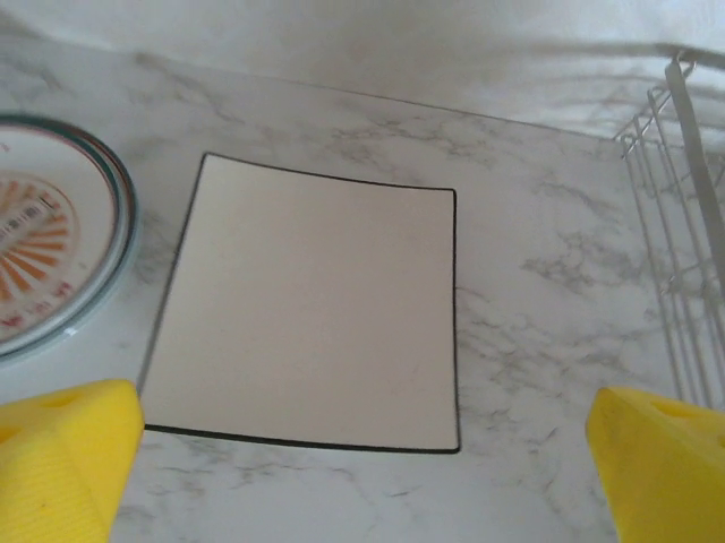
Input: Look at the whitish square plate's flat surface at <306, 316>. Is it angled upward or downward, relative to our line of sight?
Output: Upward
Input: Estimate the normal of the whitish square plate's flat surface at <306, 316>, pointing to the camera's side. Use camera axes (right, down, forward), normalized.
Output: x=0.16, y=-0.41, z=-0.90
